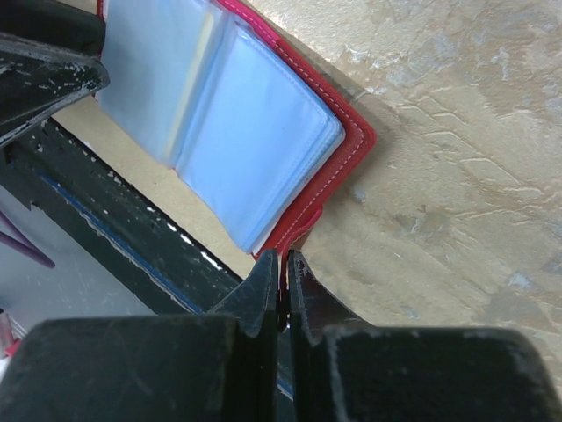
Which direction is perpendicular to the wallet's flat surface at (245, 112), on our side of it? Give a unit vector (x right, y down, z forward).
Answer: x=-0.54, y=0.37, z=-0.76
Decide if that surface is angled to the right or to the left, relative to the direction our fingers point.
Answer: to the left
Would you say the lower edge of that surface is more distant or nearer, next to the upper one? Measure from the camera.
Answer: more distant
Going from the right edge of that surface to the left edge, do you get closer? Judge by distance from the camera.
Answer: no
